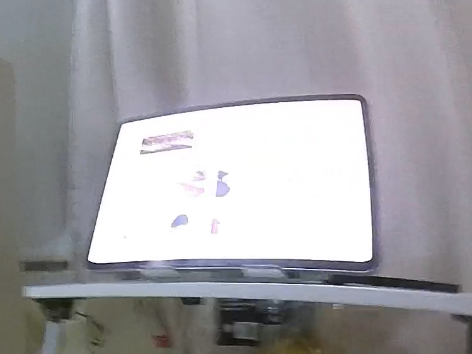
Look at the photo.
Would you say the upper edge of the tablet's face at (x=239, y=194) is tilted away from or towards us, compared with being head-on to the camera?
away from us
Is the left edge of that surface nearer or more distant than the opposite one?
more distant
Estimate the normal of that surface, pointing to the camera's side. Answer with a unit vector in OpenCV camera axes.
x=-0.29, y=-0.58, z=-0.76
